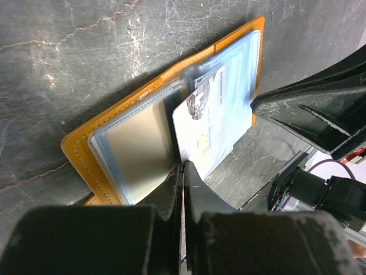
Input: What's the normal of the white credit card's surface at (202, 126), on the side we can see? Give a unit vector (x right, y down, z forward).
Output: [0.76, 0.35, -0.54]
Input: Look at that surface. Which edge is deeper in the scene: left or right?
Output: the right edge
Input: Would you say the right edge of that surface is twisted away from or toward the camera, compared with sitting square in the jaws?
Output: away from the camera
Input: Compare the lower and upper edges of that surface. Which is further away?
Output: the lower edge
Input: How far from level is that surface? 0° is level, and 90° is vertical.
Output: 4 degrees
